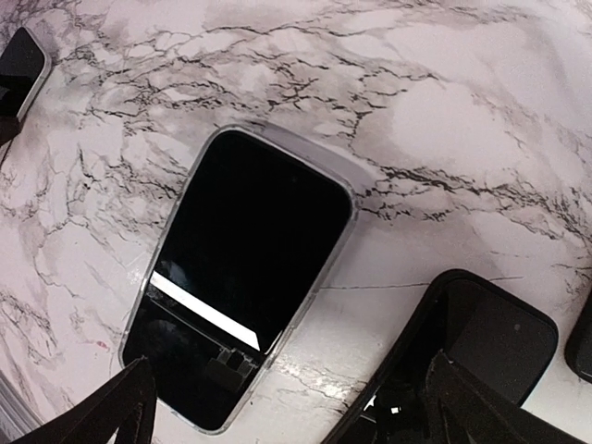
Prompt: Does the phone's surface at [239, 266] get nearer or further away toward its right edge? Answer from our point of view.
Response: Nearer

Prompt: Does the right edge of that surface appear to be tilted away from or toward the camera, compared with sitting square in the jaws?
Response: Toward

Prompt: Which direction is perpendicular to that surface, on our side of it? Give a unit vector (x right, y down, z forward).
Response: x=-0.19, y=0.02, z=-0.98

